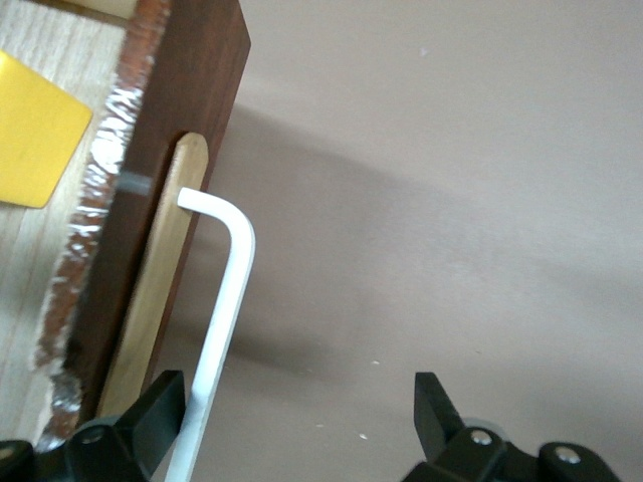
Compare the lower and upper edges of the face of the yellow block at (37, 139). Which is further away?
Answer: Lower
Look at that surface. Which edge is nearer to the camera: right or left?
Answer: Left
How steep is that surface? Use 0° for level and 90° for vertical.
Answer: 86 deg
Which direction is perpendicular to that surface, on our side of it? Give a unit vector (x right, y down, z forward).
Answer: x=0.92, y=0.37, z=-0.12
